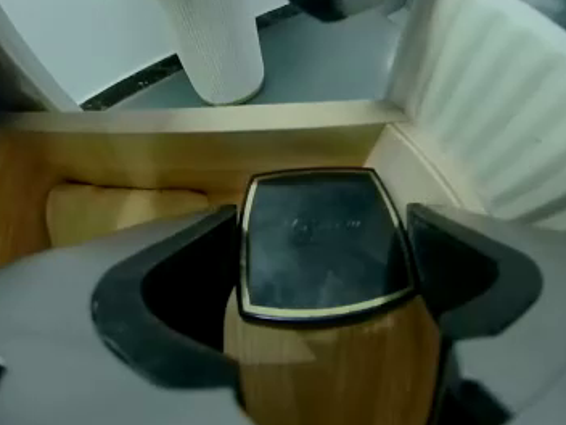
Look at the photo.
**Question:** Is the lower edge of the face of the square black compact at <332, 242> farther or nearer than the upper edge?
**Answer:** Nearer.

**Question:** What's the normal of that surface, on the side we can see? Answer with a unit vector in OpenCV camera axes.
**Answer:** [-0.08, -0.44, -0.90]

